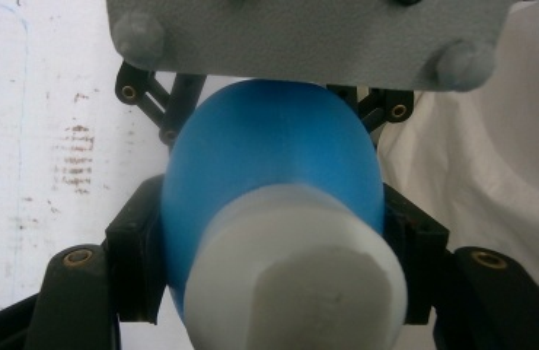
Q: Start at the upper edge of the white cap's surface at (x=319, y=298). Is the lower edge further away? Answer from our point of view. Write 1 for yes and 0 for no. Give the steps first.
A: Normal (right, down, forward): (0.17, 0.22, -0.96)
Result: 1
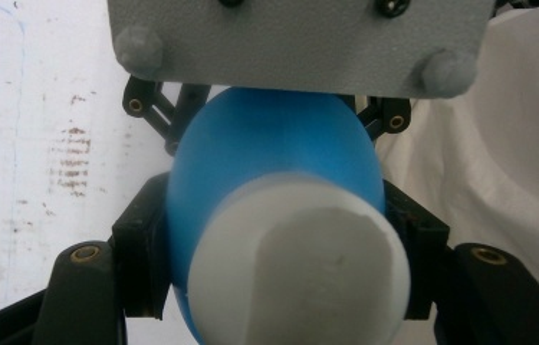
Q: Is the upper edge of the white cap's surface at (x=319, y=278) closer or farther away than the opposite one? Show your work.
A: Normal (right, down, forward): (0.14, 0.11, -0.98)
Result: Closer
